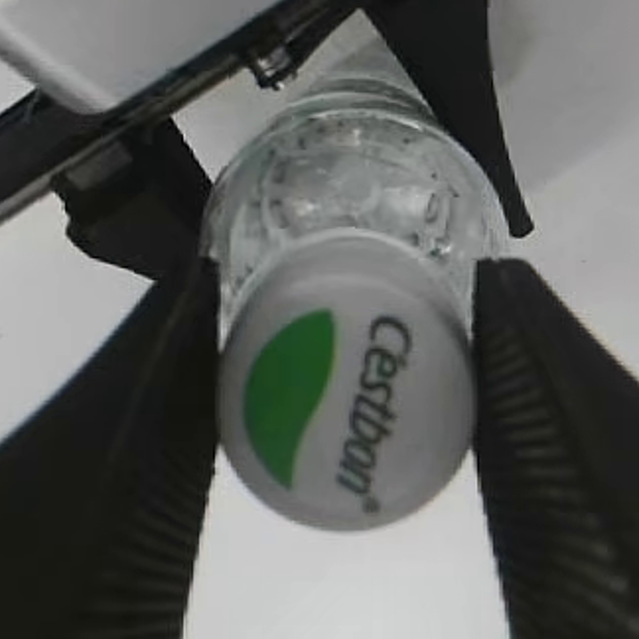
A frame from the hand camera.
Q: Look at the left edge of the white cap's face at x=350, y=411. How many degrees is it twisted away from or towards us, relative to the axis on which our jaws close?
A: 2 degrees towards
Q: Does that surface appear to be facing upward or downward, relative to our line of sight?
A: down
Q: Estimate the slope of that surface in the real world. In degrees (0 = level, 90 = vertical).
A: 9 degrees
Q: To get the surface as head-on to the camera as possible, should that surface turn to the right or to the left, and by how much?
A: turn it 3 degrees left
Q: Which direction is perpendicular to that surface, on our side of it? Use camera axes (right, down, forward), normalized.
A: [0.02, 0.33, -0.94]
